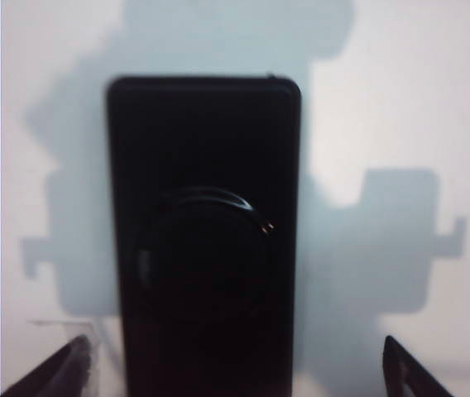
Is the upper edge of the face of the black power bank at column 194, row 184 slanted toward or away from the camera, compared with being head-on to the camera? Toward
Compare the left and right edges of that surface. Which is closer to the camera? Right
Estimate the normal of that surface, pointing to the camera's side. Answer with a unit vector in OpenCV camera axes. [-0.07, 0.17, -0.98]
